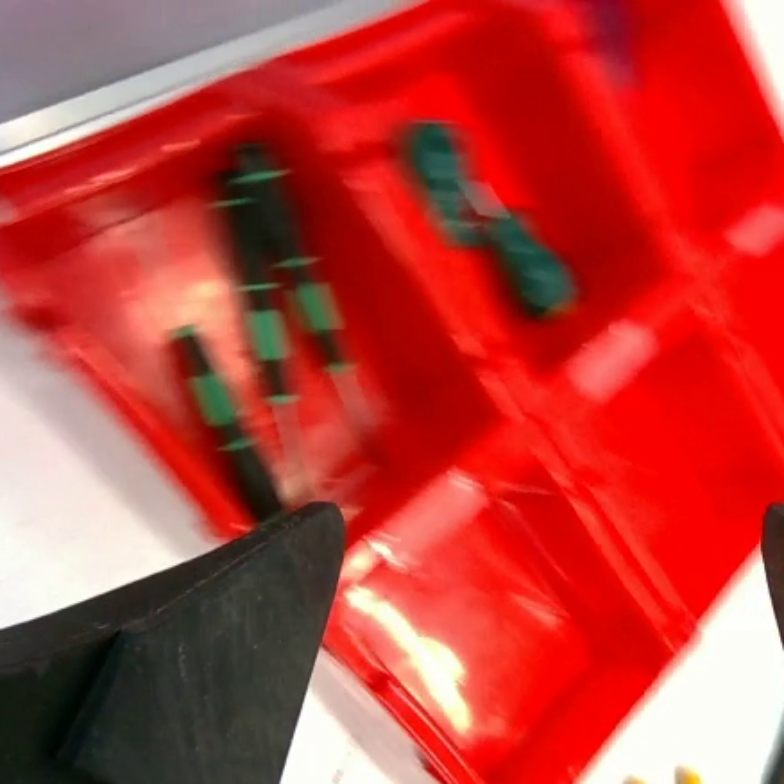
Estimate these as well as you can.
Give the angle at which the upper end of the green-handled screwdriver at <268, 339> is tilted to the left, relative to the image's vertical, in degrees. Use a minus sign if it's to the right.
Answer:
13
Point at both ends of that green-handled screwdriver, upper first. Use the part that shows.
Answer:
<230, 172> and <304, 493>
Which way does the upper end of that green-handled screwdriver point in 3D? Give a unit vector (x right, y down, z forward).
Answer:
x=-0.19, y=-0.98, z=-0.08
